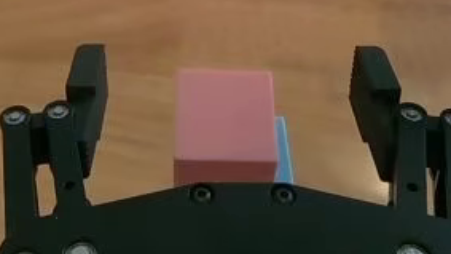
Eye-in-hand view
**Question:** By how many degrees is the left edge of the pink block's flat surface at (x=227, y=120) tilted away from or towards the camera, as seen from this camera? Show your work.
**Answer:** Normal (right, down, forward): (0.04, -0.54, -0.84)
Result: 3° towards

